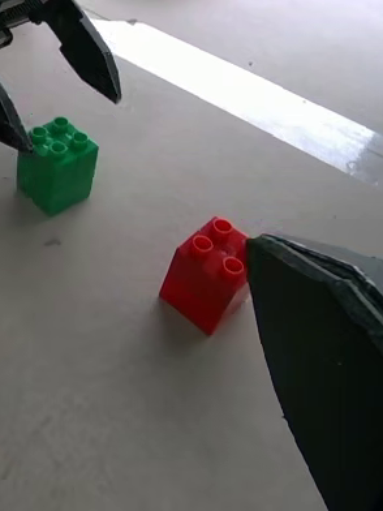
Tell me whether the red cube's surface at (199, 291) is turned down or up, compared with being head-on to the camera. Down
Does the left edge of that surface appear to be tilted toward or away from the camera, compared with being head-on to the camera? Away
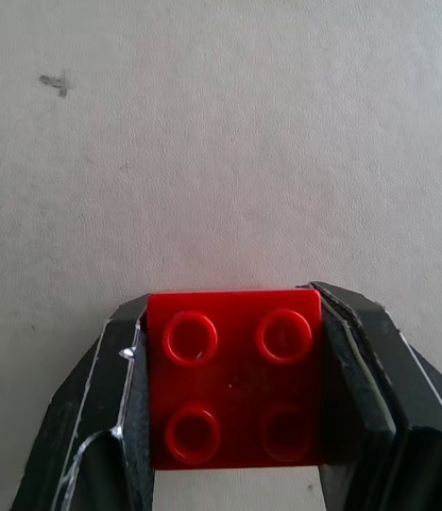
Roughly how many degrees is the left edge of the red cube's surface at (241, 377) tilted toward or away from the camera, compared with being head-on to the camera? Toward by 4 degrees
